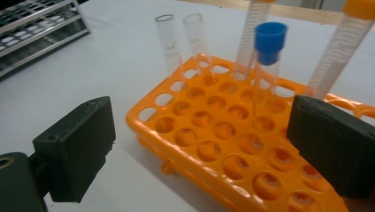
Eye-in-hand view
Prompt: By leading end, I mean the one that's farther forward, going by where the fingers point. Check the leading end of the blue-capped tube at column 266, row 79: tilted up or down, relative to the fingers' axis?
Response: down

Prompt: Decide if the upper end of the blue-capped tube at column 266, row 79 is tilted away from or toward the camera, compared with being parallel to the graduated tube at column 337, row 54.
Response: toward the camera

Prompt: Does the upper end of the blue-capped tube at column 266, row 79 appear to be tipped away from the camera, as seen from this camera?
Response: no

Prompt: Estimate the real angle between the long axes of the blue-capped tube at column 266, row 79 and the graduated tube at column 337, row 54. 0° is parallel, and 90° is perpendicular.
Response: 12°

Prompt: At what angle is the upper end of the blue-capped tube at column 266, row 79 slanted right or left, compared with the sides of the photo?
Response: 5° right

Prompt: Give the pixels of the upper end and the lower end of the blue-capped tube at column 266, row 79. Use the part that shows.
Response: column 270, row 22 and column 261, row 131

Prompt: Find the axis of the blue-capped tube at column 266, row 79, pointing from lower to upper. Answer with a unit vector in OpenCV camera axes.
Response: x=-0.26, y=-0.58, z=-0.77

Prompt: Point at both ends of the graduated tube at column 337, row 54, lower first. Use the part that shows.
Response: column 312, row 97 and column 370, row 0

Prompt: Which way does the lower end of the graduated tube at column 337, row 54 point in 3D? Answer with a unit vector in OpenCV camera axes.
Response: x=0.08, y=0.67, z=0.74

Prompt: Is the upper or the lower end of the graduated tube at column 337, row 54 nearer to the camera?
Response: the upper end

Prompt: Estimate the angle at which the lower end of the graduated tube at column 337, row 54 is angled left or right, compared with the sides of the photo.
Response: 30° left

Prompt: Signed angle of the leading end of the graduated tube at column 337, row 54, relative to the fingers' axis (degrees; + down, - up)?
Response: 60

